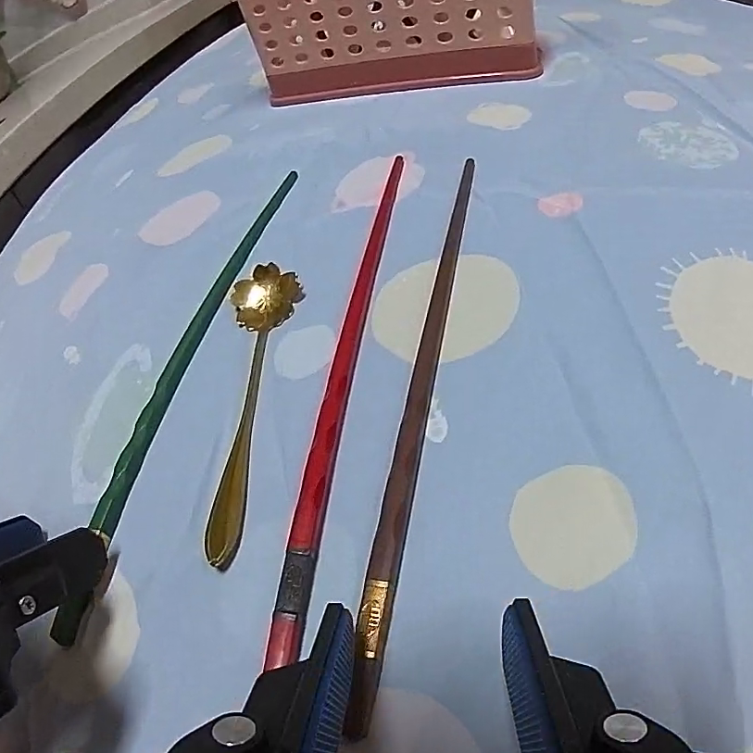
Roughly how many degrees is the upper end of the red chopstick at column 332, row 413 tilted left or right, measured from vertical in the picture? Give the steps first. Ends: upper column 401, row 156; lower column 279, row 675
Result: 13 degrees right
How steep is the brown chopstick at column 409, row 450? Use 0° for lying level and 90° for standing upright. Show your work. Ends: upper column 471, row 160; lower column 351, row 741
Axis, lower to upper (right, down, forward): (0.21, -0.78, 0.59)
Up: (-0.25, -0.62, -0.74)
Result: 0 degrees
